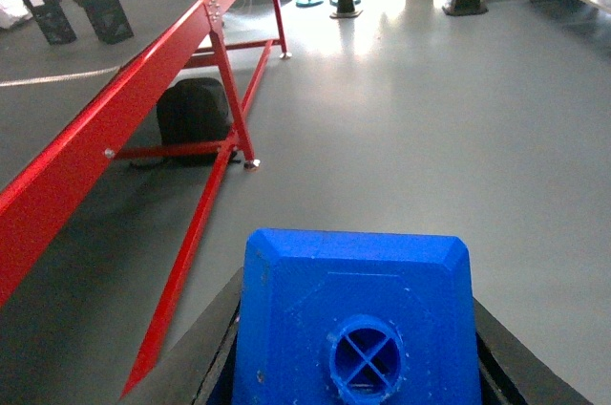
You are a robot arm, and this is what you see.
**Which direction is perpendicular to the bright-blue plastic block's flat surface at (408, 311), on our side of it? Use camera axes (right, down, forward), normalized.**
(0.02, -0.09, -1.00)

